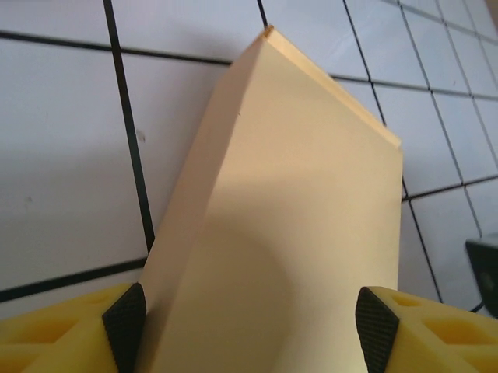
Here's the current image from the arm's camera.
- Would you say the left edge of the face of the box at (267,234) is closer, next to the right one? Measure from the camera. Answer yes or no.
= Yes
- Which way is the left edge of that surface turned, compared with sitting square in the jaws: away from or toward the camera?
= Toward the camera
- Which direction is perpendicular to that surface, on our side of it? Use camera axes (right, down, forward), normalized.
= (0.58, -0.21, -0.79)
